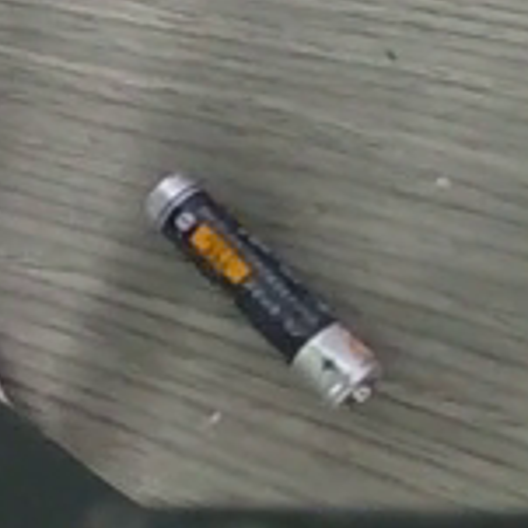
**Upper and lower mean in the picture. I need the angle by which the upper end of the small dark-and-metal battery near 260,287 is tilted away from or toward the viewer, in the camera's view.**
away by 17 degrees

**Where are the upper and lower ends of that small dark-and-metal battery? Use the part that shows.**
158,184 and 369,396

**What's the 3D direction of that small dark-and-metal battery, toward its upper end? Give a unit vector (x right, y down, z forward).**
(-0.66, -0.69, 0.31)

